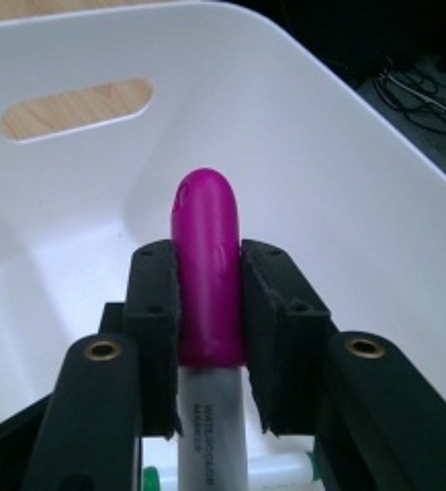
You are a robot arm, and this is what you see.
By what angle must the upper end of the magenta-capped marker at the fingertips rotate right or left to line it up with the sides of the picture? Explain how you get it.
Ends: upper <206, 168>; lower <215, 367>
Result: Turn it right by 3°.
